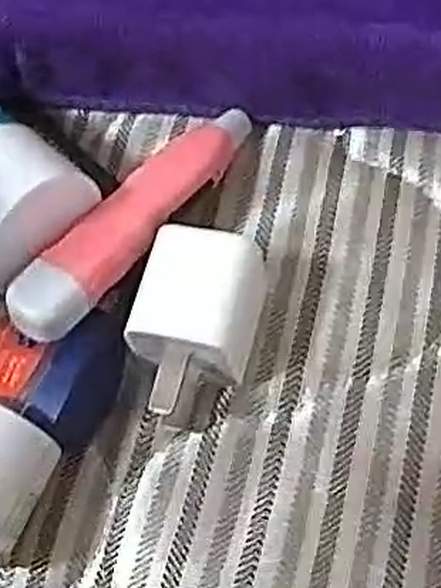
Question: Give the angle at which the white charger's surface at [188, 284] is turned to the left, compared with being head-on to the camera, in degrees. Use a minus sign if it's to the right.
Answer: 9

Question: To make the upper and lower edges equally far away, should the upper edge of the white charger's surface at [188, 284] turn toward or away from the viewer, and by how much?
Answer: turn it toward the viewer by 27°

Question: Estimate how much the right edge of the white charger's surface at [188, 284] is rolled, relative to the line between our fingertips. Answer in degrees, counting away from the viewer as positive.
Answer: -6

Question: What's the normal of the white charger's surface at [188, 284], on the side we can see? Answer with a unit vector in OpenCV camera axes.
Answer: (-0.10, -0.44, -0.89)

